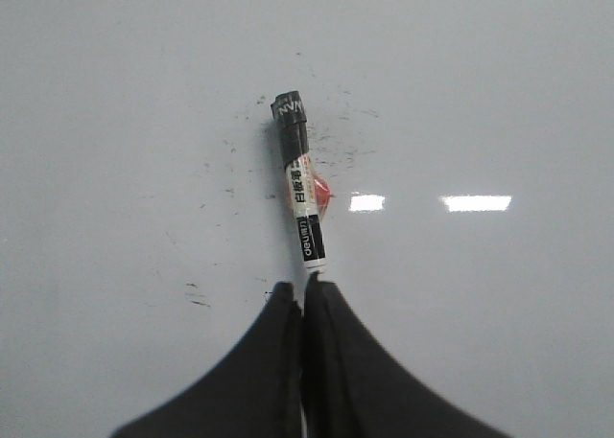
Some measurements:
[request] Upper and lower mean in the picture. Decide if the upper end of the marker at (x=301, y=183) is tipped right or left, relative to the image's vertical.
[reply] left
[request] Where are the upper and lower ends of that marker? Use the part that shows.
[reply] (x=285, y=92) and (x=316, y=272)
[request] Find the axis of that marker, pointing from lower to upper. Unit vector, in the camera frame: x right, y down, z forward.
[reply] [-0.17, -0.98, -0.03]
